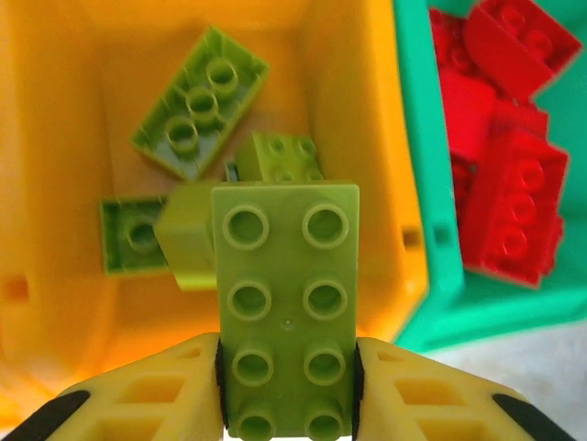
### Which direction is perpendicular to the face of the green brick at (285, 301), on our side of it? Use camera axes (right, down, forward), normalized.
(0.01, 0.17, -0.99)

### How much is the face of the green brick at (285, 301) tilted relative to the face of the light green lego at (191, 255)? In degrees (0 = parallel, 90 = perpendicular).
25 degrees.

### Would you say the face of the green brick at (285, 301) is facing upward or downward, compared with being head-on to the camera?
Down.

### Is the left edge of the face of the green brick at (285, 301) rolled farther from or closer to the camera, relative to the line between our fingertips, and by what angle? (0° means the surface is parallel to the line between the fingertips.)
0 degrees.

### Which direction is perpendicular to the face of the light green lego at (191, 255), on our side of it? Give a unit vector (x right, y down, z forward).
(-0.06, 0.56, -0.82)

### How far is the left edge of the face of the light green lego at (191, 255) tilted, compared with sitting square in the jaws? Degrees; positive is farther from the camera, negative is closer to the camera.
4

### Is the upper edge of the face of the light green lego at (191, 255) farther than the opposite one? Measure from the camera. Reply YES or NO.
NO

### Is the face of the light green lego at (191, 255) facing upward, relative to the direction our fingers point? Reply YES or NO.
NO

